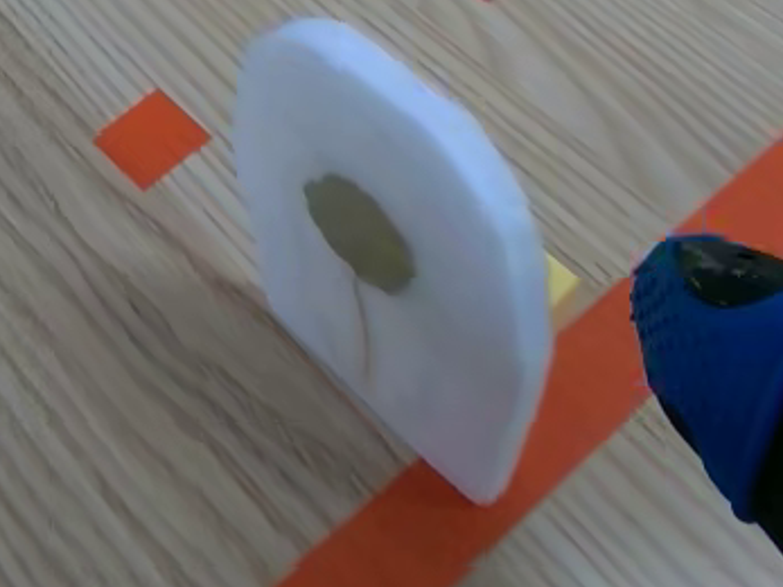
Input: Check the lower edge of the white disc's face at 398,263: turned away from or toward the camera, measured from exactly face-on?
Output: away
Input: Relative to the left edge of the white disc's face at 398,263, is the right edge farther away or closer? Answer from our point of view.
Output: closer
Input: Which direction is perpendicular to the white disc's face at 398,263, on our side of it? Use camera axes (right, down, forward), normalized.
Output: [-0.71, 0.60, -0.37]
